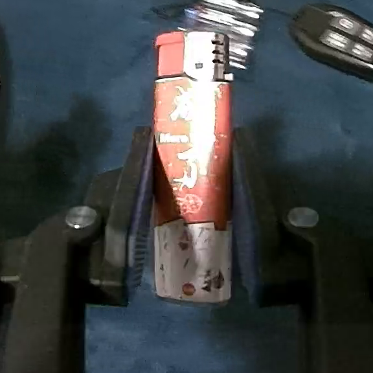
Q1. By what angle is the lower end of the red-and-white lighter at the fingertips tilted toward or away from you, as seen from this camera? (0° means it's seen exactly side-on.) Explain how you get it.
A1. Ends: lower (191, 302); upper (192, 31)
Axis, upper to lower (right, down, forward): (0.00, 1.00, 0.05)
Result: 0 degrees

